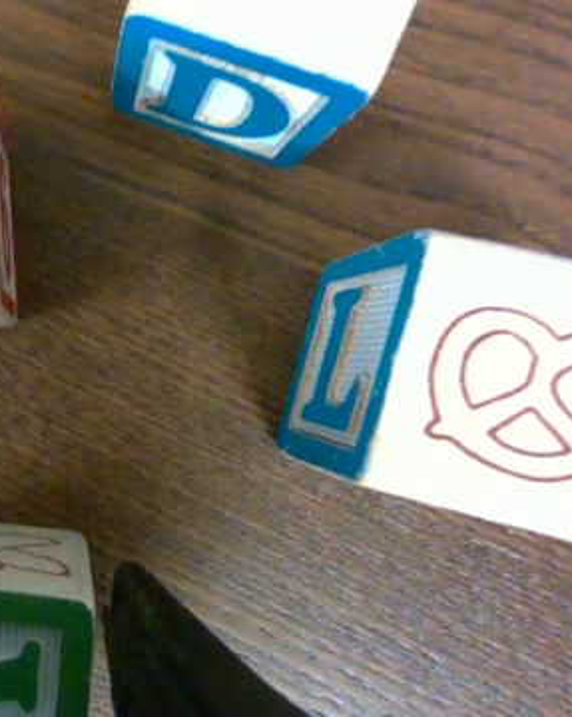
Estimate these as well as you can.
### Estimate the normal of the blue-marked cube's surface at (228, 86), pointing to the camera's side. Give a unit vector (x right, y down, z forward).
[-0.33, 0.92, -0.19]

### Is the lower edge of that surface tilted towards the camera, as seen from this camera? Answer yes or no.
no

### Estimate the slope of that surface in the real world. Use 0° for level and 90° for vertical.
86°

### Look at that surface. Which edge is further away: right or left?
left

